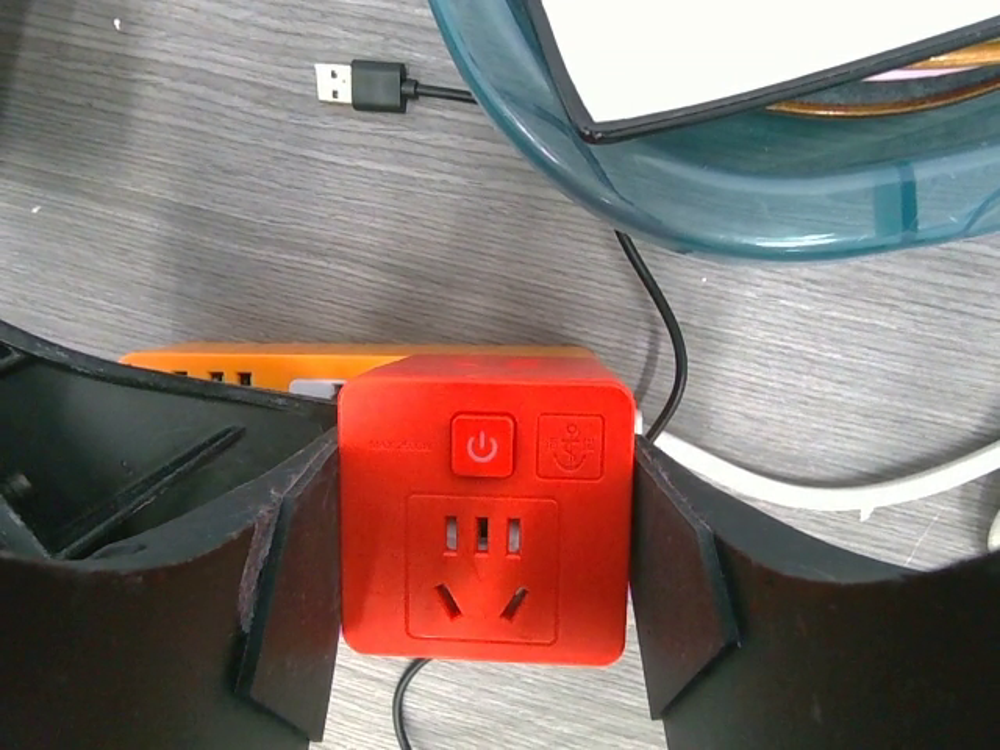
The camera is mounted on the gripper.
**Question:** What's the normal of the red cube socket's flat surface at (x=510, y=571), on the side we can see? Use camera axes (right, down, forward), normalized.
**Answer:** [-0.07, -0.01, -1.00]

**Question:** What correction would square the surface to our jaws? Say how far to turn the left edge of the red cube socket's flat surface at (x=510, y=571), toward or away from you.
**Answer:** turn it 4 deg toward me

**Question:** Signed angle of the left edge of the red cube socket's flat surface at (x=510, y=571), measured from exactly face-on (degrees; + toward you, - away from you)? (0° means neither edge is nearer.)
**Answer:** -4

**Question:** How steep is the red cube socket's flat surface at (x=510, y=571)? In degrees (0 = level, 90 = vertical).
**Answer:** 9 deg

